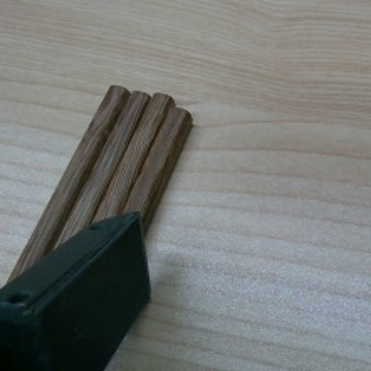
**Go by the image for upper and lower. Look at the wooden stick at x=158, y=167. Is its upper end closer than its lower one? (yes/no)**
No.

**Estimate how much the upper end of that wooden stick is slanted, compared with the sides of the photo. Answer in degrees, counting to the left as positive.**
-24

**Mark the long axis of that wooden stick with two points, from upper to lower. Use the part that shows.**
x=184, y=110 and x=131, y=226

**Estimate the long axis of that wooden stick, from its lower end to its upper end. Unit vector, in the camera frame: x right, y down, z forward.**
x=0.34, y=-0.86, z=0.38

